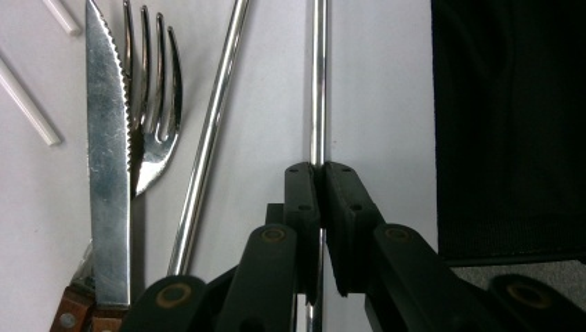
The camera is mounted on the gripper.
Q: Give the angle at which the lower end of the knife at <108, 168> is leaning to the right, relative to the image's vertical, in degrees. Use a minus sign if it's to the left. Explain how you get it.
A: Ends: lower <116, 330>; upper <101, 2>
Result: 3
